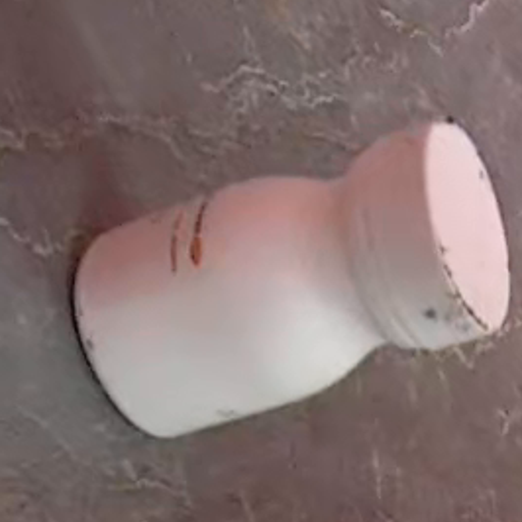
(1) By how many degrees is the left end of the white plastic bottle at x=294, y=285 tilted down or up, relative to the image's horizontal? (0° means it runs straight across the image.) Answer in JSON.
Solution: {"direction": "down", "degrees": 18}
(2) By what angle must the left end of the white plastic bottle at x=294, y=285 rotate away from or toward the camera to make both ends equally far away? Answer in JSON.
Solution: {"turn": "toward", "degrees": 27}
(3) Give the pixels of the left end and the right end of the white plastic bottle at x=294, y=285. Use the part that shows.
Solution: x=86, y=353 and x=500, y=217
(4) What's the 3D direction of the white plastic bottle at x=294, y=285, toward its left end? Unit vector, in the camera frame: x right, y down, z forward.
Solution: (-0.84, 0.28, 0.46)
